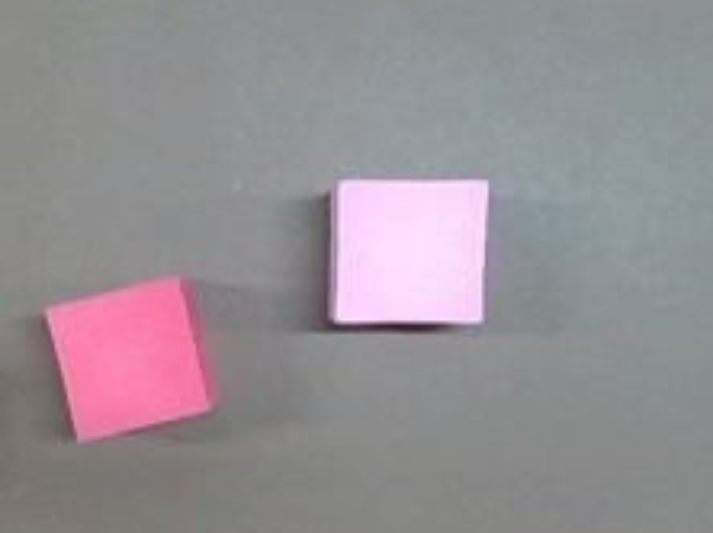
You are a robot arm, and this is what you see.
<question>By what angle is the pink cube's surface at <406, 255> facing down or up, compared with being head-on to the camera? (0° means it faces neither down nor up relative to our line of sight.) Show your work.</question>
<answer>Normal (right, down, forward): [0.04, -0.02, -1.00]
Result: 2° up</answer>
